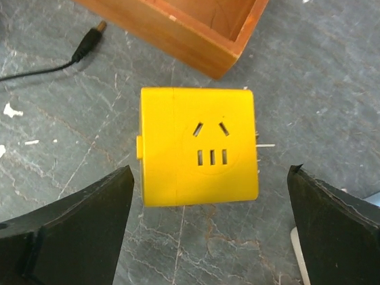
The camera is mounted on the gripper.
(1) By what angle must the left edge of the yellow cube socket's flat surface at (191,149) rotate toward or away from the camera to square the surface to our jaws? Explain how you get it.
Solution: Normal (right, down, forward): x=0.18, y=-0.10, z=-0.98
Line between the fingertips: x=1.00, y=0.00, z=-0.08
Result: turn it away from the camera by 15°
